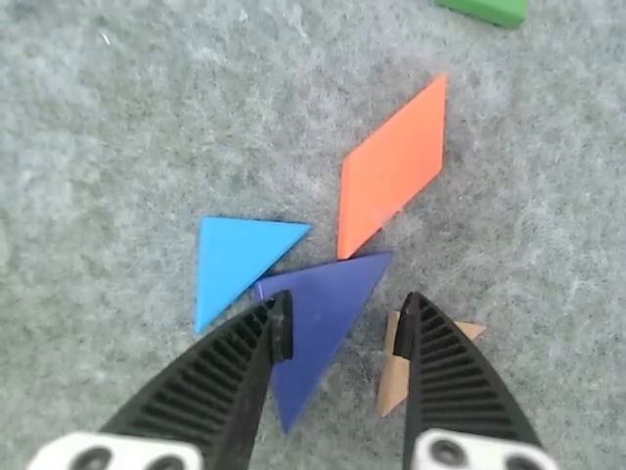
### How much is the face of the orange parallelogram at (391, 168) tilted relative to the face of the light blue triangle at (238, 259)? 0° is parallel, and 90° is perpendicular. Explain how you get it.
Normal (right, down, forward): (0.22, -0.05, -0.97)
Other normal: (0.26, -0.03, -0.96)
Result: 2°

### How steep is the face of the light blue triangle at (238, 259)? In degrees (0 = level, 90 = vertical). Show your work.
Normal (right, down, forward): (0.26, -0.03, -0.96)
Up: (0.25, -0.04, -0.97)
Result: 1°

